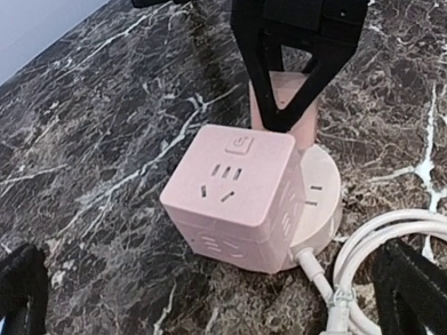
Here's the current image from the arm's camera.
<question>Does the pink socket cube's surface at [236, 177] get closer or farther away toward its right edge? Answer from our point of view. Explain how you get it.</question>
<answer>Normal (right, down, forward): [-0.25, -0.60, -0.76]
Result: Closer</answer>
